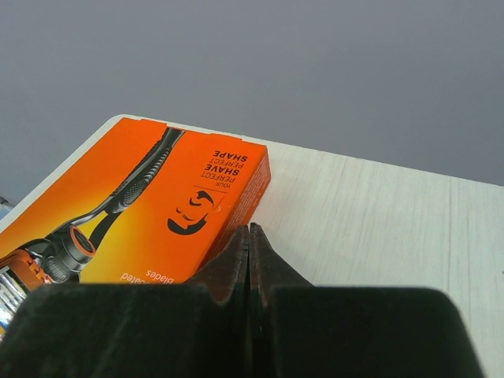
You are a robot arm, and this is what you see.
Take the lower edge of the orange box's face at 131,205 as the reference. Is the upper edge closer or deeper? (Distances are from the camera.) deeper
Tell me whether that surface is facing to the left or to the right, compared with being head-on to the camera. left
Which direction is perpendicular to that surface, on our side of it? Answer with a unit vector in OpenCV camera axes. [-0.11, -0.63, -0.77]
